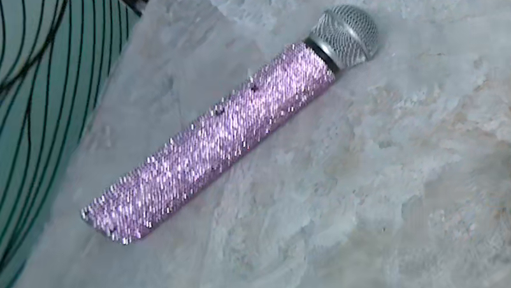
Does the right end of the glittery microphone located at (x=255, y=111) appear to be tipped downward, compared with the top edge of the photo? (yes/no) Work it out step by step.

Ends: right (x=371, y=18); left (x=103, y=233)
Result: no

